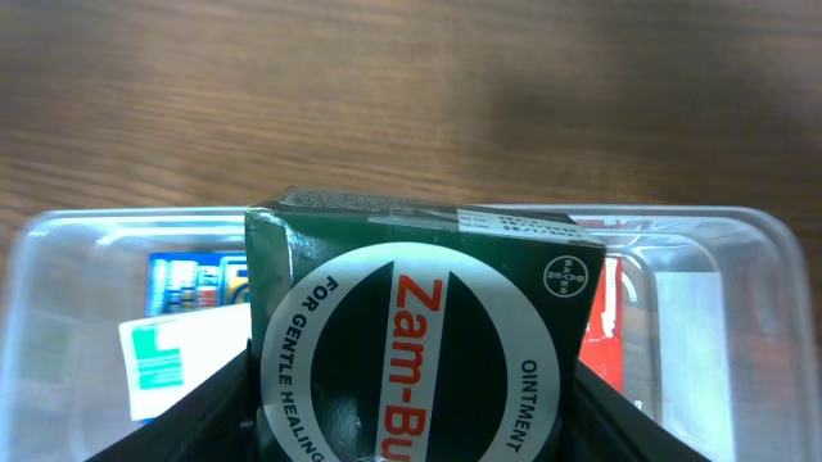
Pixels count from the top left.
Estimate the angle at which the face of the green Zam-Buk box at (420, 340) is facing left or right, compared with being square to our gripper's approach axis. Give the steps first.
Normal (right, down, forward): x=-0.02, y=0.17, z=-0.98
Fingers: x=0.00, y=-0.42, z=0.91
Result: 1° left

